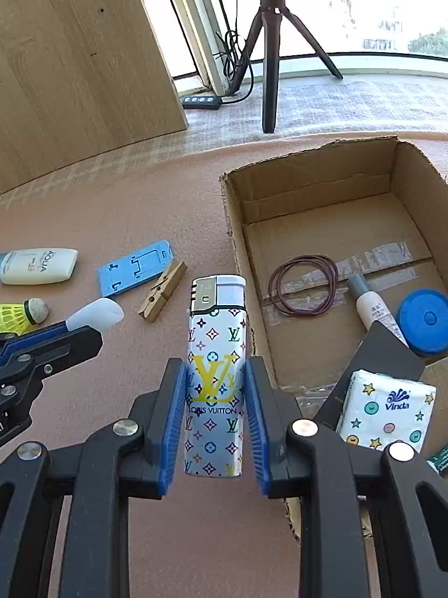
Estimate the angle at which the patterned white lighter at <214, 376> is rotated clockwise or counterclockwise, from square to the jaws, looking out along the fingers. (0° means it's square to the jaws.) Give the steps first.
Ends: upper <221, 274>; lower <207, 476>
Axis, lower to upper (right, down, forward): x=0.06, y=-0.96, z=0.27
Fingers: x=-0.03, y=-0.30, z=0.95
Result: 5° clockwise.
